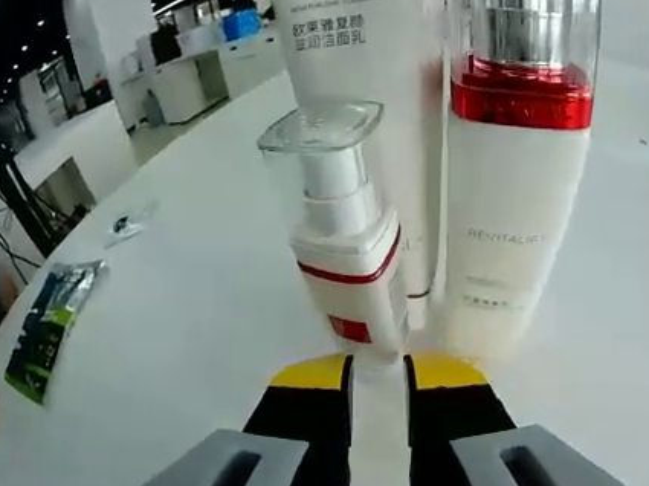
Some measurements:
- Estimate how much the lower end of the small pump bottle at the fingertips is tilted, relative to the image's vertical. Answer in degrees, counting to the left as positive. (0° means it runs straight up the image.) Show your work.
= Ends: lower (380, 365); upper (306, 106)
Result: -16
